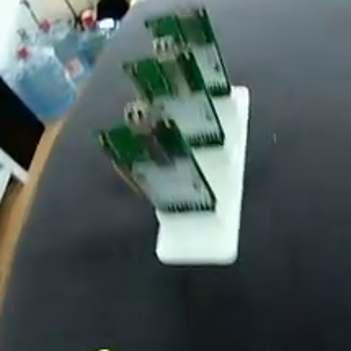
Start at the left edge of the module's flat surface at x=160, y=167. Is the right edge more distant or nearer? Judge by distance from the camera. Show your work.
Normal (right, down, forward): (-0.13, 0.81, -0.57)
Result: Nearer
